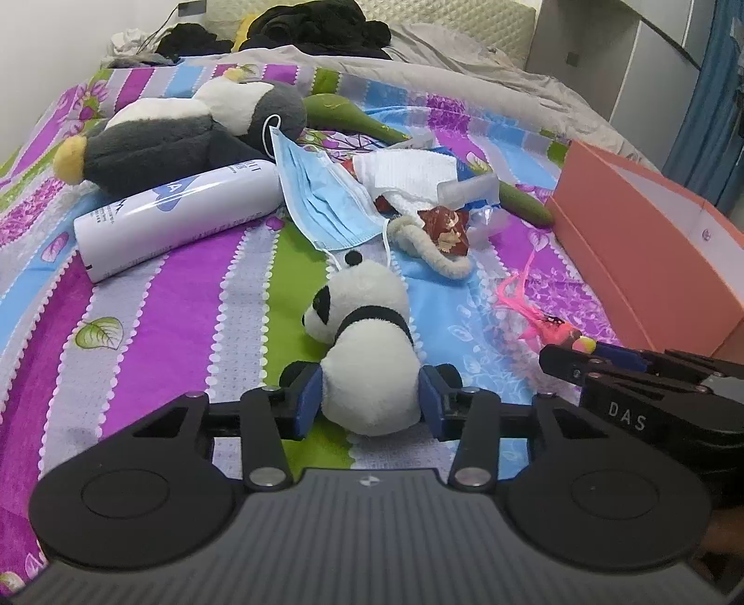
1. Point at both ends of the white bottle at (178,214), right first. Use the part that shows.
(280,180) and (81,256)
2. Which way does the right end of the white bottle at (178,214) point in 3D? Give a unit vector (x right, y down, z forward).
x=0.69, y=-0.42, z=0.59
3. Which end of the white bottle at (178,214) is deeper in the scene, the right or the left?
Right.
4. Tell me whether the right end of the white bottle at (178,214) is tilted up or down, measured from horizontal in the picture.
Up.
